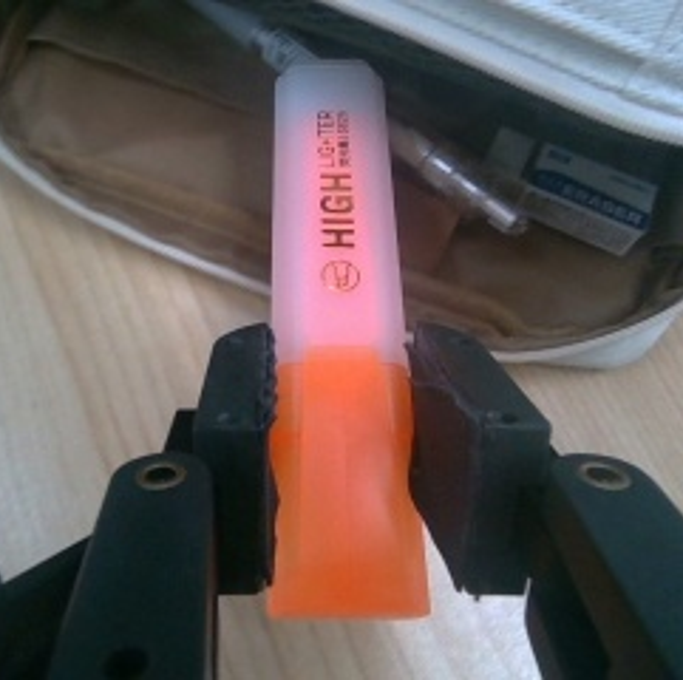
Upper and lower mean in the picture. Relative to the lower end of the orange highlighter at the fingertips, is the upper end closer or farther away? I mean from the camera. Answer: farther away
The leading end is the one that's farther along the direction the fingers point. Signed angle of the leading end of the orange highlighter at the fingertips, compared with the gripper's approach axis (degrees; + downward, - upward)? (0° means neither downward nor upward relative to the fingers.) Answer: -43
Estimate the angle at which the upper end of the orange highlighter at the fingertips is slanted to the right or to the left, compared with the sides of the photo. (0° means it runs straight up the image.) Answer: left by 1 degree
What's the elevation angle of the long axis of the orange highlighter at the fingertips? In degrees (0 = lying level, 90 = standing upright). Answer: 6 degrees
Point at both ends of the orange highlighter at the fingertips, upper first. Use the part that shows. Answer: (335, 59) and (341, 617)
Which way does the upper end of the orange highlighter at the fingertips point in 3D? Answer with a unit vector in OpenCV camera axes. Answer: (-0.01, -0.88, 0.48)
